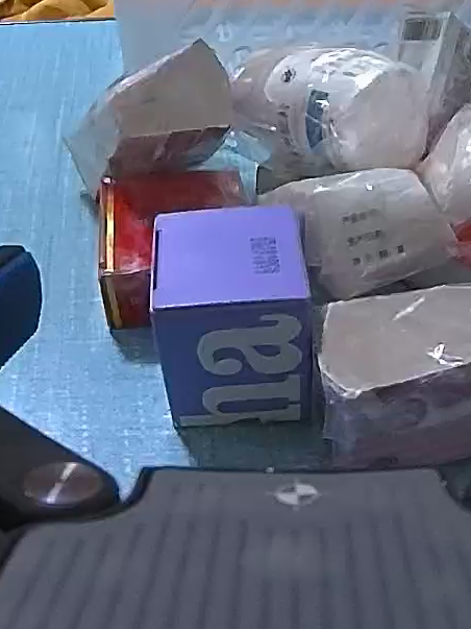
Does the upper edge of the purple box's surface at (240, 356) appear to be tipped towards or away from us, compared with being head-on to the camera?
towards
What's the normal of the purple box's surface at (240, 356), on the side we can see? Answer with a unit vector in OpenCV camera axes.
(0.02, 0.74, -0.68)
